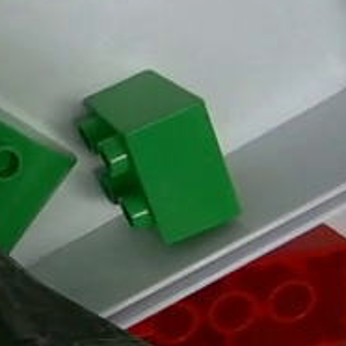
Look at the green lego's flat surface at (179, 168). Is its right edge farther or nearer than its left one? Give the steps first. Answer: Normal (right, down, forward): x=0.37, y=0.33, z=-0.87
Result: Farther
